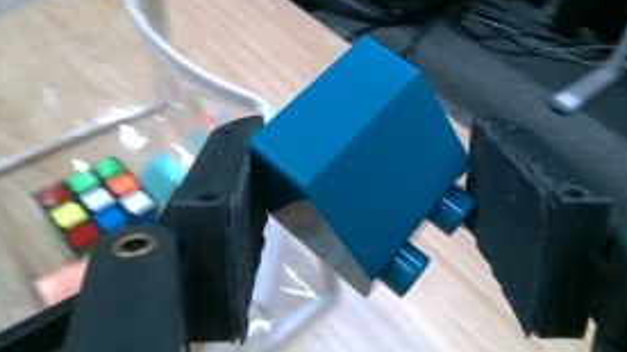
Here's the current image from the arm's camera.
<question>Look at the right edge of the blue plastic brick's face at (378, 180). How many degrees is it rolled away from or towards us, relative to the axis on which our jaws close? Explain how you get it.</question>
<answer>Normal (right, down, forward): [0.46, 0.25, -0.85]
Line between the fingertips: [1.00, 0.01, -0.01]
Result: away by 28°</answer>
